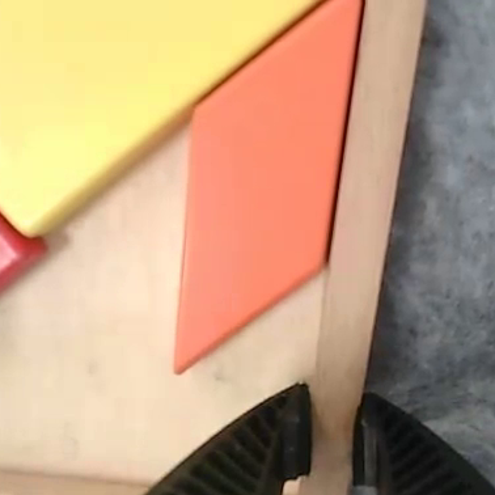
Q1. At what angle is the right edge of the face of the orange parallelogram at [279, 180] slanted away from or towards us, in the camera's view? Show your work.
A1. Normal (right, down, forward): x=-0.22, y=0.15, z=-0.97
Result: towards us by 10 degrees

